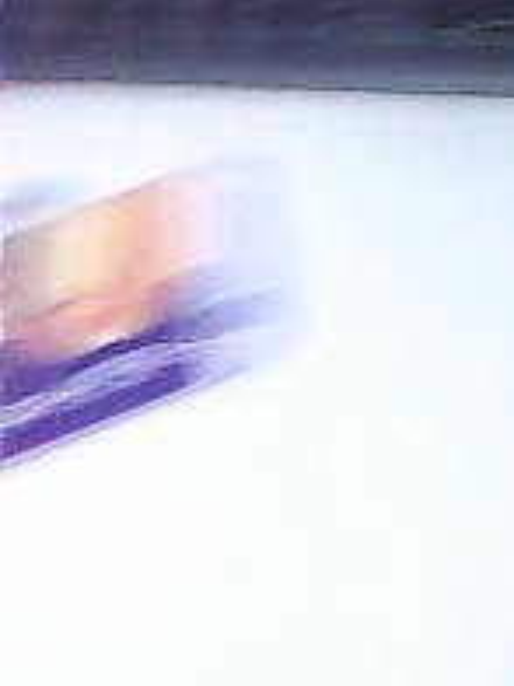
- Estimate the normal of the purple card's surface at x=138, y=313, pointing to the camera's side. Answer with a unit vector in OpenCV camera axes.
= (-0.44, -0.41, -0.80)
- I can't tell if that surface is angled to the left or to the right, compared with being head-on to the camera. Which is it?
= Left
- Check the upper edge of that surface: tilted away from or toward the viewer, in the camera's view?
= Away
